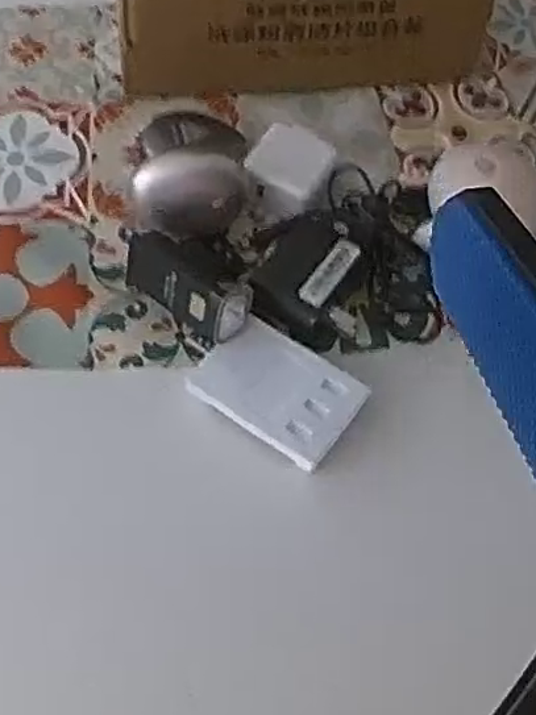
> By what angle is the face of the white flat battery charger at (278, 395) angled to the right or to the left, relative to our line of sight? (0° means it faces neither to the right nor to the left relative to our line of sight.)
6° right.
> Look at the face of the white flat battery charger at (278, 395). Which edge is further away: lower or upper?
Upper.
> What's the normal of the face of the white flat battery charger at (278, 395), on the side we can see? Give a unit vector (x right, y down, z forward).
(0.09, -0.41, -0.91)
